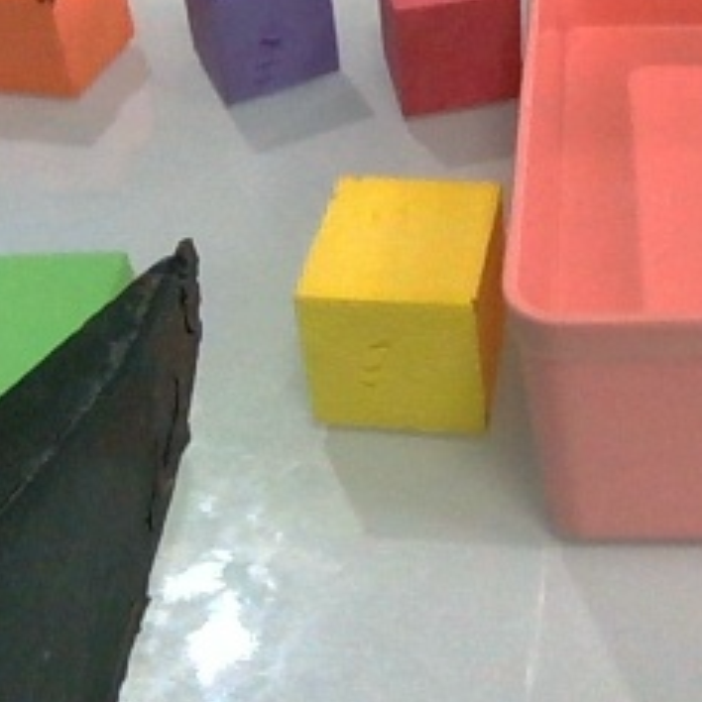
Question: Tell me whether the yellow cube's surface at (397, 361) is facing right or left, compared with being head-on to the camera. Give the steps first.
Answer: Normal (right, down, forward): x=-0.20, y=0.73, z=-0.65
Result: left

